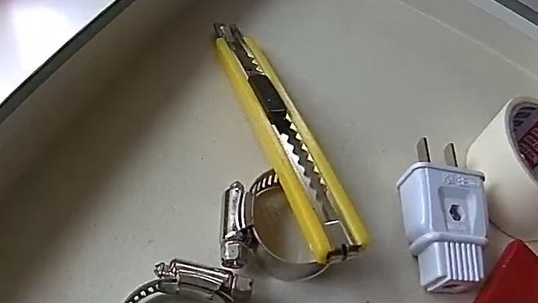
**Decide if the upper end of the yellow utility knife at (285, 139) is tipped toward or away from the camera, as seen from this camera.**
away from the camera

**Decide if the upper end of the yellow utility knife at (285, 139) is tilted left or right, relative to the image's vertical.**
left

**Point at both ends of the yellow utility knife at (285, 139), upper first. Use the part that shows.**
(217, 23) and (349, 257)

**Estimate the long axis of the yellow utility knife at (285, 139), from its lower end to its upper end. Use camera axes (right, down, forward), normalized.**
x=-0.35, y=-0.68, z=0.65

